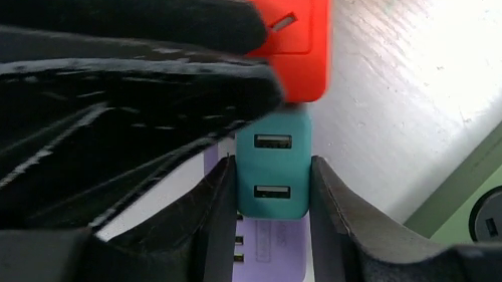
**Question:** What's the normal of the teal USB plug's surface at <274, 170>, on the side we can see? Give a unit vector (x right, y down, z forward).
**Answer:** (-0.17, 0.21, -0.96)

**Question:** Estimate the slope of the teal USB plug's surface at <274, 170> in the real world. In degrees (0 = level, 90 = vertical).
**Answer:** 1°

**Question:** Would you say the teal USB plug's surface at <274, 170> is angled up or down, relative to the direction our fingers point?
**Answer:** Up

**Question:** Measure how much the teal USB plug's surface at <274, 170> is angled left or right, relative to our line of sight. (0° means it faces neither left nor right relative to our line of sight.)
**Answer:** Left by 7°

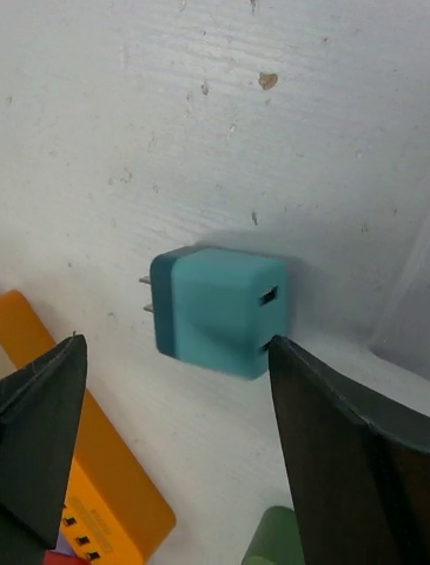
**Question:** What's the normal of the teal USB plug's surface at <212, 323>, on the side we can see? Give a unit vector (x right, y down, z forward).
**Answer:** (-0.47, 0.25, -0.85)

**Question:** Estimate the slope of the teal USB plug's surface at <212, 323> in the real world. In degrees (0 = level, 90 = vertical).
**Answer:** 3°

